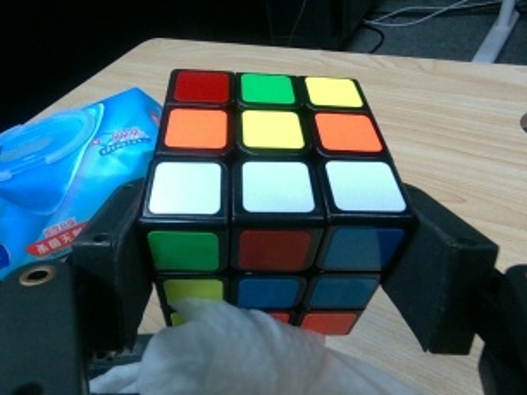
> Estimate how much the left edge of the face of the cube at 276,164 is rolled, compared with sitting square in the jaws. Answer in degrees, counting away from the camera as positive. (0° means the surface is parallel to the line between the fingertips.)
-2
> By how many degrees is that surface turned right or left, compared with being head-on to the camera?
right by 10°
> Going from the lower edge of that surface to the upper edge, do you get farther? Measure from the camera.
yes
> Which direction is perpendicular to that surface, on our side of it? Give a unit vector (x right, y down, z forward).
[0.11, -0.58, -0.80]
